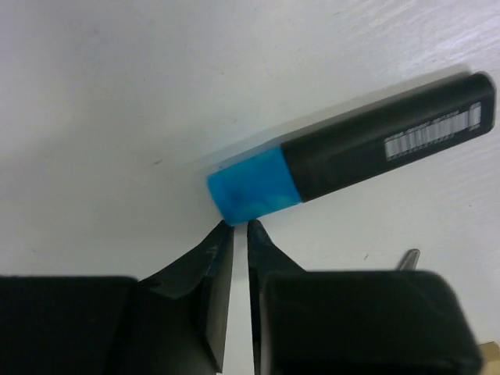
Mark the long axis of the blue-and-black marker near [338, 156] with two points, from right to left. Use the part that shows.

[497, 96] and [214, 203]

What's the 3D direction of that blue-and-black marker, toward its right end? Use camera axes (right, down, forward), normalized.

[0.91, -0.35, -0.21]

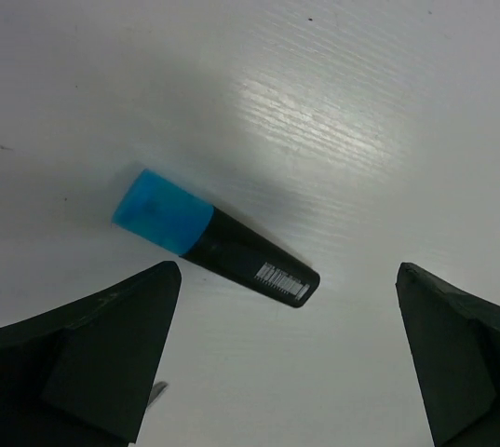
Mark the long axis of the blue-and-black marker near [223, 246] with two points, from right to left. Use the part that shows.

[314, 293] and [125, 195]

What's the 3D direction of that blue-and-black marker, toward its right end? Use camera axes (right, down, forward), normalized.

[0.77, 0.46, 0.45]

